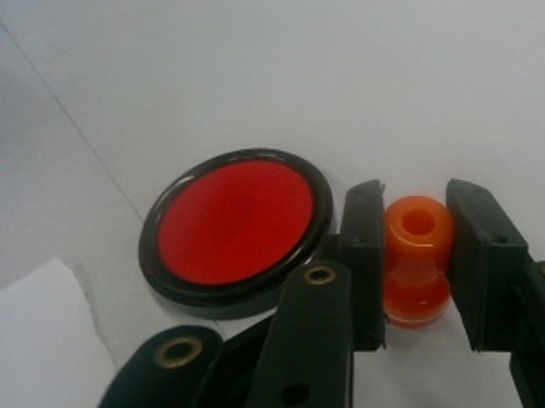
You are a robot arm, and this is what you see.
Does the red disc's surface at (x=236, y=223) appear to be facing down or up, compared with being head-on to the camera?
Up
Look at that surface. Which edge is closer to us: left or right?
The right edge
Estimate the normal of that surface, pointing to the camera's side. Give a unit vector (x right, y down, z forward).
[-0.28, -0.63, -0.72]
